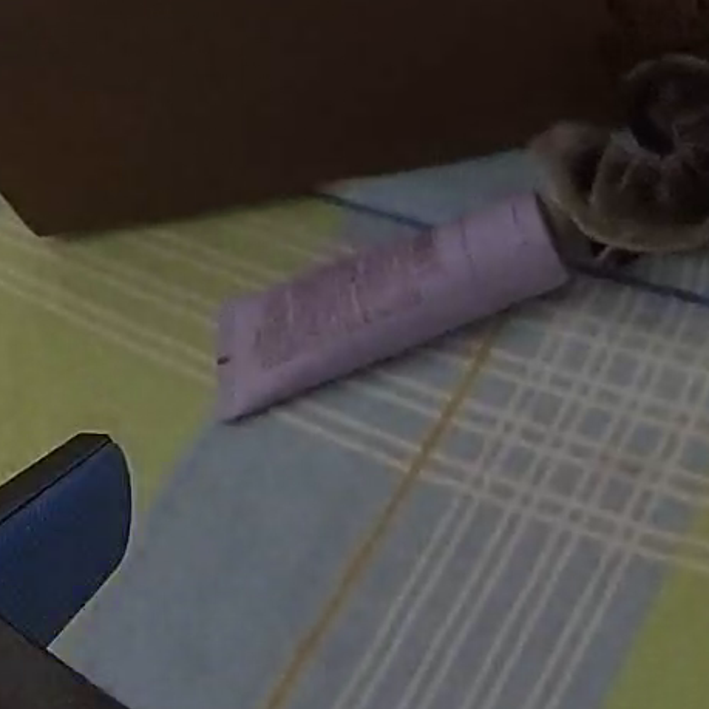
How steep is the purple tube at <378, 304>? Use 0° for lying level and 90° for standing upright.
11°.
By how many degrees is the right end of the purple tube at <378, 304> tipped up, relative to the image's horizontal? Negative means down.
21
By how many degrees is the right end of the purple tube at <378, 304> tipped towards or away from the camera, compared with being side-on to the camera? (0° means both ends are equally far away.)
Towards by 22°.
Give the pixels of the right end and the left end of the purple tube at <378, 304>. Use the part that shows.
<554, 234> and <201, 373>
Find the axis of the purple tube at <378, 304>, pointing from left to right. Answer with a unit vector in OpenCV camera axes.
(0.86, -0.32, -0.40)
